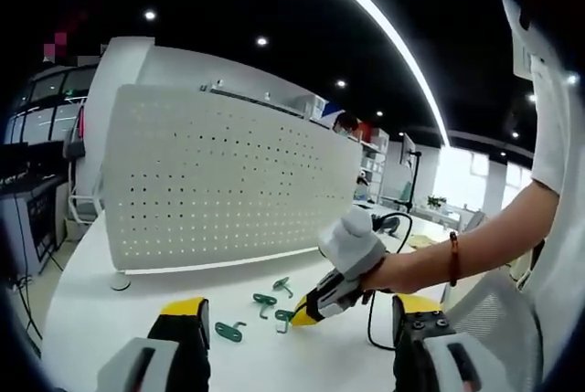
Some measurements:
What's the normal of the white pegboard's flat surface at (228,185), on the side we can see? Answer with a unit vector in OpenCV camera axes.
(0.61, 0.23, -0.76)
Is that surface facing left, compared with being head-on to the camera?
No.
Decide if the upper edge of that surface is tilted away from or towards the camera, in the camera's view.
Towards.
